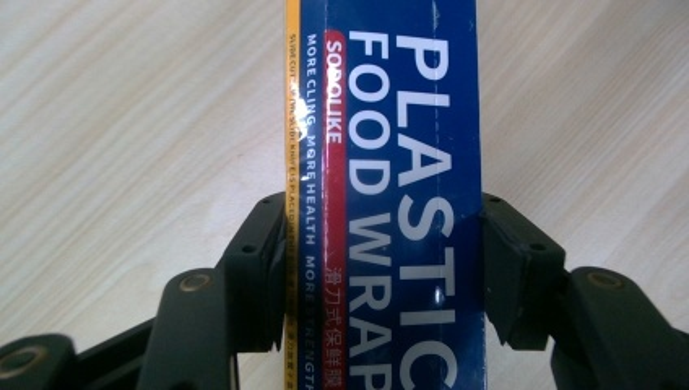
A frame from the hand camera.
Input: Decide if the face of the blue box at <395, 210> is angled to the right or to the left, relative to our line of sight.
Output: Right
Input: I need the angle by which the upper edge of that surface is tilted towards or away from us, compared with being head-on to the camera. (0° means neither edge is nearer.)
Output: 2° away
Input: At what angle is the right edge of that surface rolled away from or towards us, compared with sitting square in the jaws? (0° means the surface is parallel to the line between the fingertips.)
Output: 9° away
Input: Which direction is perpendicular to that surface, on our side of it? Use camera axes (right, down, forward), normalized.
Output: [0.16, -0.08, -0.98]
